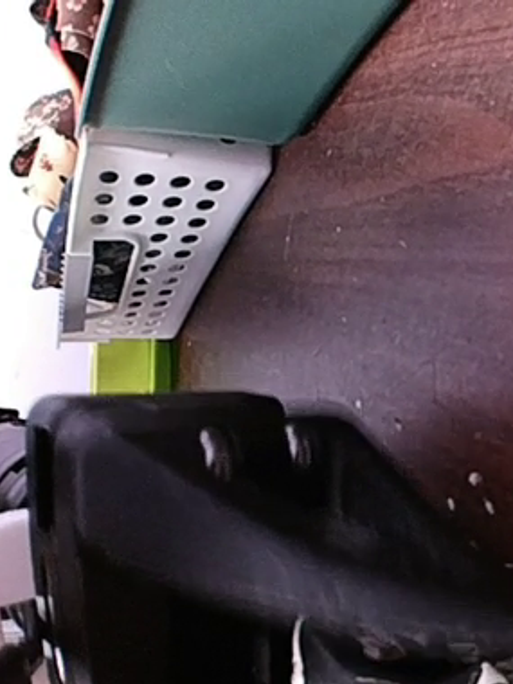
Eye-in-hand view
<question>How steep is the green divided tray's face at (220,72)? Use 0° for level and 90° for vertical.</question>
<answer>84°</answer>
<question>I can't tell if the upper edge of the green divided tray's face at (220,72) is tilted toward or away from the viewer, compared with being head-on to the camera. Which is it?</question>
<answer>Toward</answer>
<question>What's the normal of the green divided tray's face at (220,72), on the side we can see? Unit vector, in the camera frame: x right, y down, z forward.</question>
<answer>(0.14, 0.94, -0.31)</answer>
